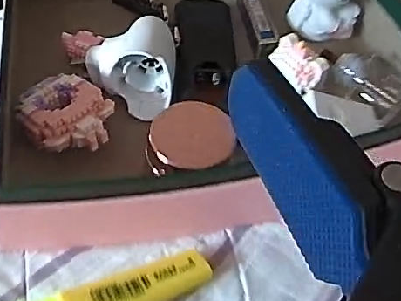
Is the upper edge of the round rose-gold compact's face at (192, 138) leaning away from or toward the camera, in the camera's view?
away from the camera
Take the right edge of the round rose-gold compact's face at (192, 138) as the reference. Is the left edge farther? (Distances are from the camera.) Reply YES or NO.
NO
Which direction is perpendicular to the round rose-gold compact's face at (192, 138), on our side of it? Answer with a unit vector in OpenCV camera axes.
x=0.13, y=-0.60, z=-0.79
